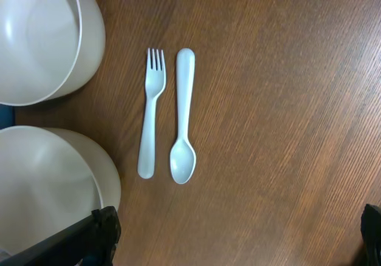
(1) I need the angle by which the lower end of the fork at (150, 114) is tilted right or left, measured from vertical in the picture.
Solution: 6° left
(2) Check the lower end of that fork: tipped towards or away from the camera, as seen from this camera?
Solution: Away
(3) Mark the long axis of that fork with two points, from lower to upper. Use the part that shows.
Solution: (144, 178) and (157, 49)
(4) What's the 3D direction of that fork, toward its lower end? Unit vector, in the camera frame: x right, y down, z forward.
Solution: [-0.12, 0.98, 0.19]
